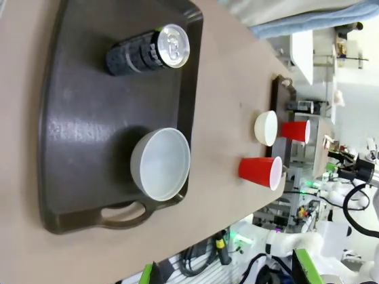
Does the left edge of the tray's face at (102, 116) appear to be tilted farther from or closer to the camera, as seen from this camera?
Closer.
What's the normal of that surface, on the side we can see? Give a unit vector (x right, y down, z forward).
[0.80, 0.09, -0.60]
